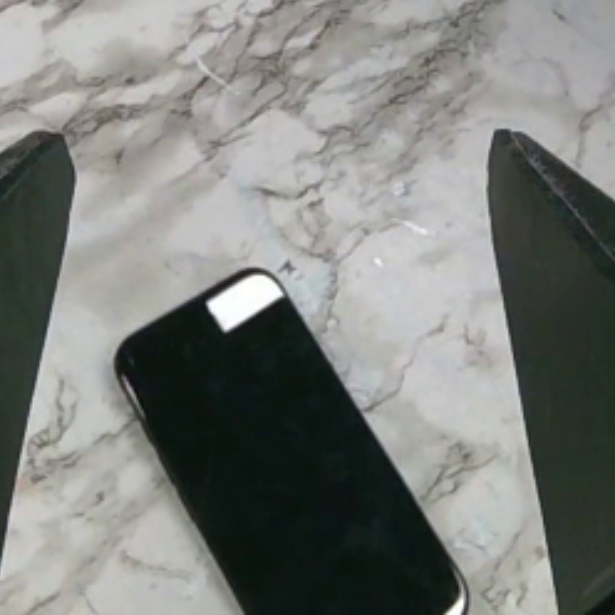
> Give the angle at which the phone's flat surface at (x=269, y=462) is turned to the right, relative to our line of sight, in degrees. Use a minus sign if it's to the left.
9
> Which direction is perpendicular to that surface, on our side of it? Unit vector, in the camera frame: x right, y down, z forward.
[0.18, -0.25, -0.95]
